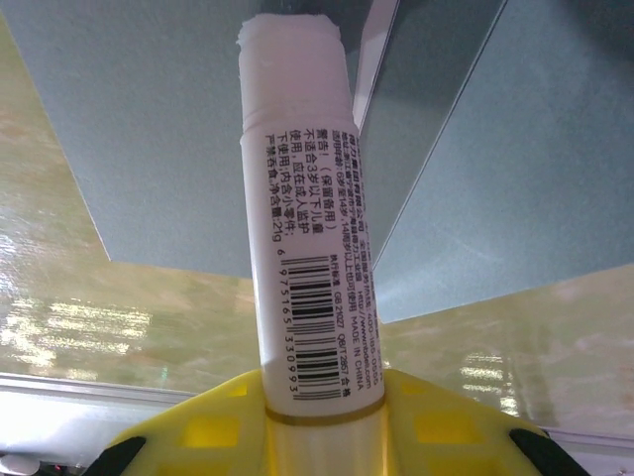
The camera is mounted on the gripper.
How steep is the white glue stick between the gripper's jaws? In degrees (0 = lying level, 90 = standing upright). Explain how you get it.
Ends: upper x=289, y=12; lower x=330, y=418
Axis, lower to upper (right, down, forward): x=-0.10, y=-0.99, z=0.03
Up: x=-0.05, y=0.78, z=-0.62
Result: 52 degrees
